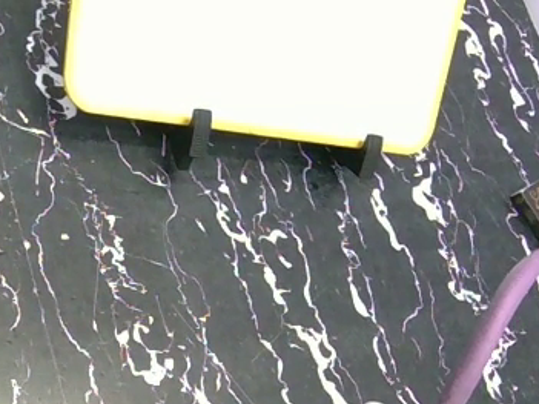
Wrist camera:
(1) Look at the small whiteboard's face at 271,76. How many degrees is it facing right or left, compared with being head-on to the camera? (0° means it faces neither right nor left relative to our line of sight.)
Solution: right by 36°
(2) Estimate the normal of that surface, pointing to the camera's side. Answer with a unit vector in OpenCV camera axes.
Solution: x=0.59, y=0.01, z=-0.81
